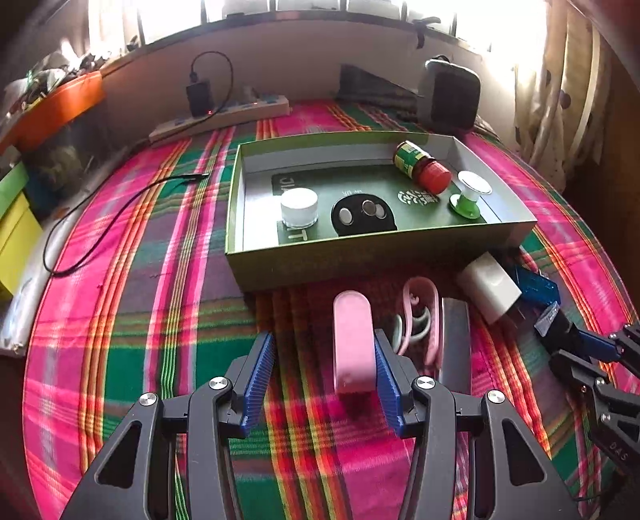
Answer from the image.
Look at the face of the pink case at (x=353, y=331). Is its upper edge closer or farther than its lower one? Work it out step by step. Normal (right, down, forward): [-0.05, -0.69, -0.72]
Result: Farther
